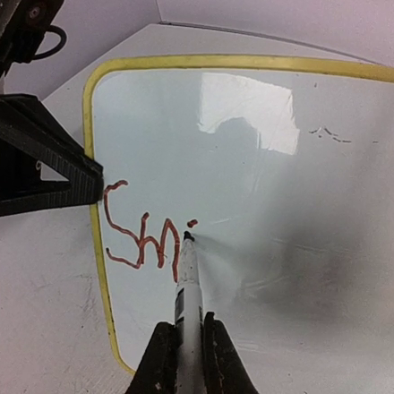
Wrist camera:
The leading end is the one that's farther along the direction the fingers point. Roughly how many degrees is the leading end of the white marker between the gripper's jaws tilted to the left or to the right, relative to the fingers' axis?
1° left
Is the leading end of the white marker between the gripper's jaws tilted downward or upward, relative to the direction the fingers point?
down
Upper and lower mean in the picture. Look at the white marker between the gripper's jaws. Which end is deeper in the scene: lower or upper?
upper
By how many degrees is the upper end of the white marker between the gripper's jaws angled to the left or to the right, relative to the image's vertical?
2° left
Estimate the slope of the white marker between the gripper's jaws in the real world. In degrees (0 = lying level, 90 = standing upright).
33°
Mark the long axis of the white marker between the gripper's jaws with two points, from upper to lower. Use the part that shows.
column 186, row 232 and column 191, row 393
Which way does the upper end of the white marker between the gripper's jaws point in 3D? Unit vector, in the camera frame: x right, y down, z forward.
x=-0.05, y=-0.33, z=0.94
